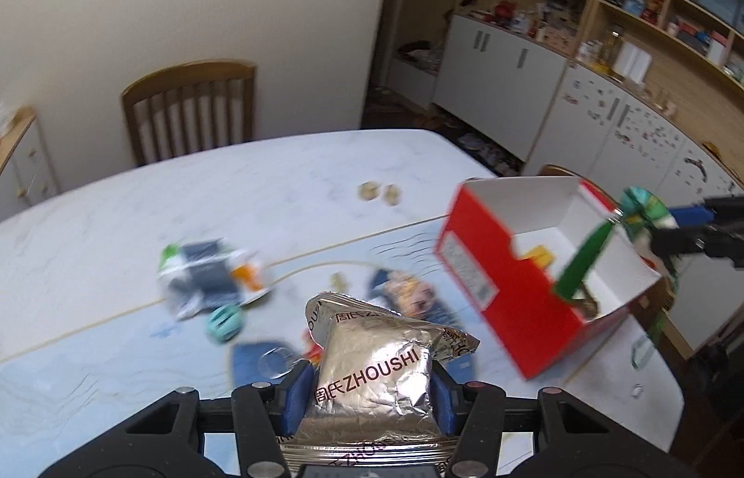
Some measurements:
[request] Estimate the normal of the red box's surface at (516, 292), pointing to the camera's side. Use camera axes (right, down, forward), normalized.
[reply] (-0.89, 0.17, -0.42)
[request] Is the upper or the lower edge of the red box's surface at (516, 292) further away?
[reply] Lower.
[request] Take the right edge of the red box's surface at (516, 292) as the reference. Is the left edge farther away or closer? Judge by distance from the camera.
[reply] Farther away.
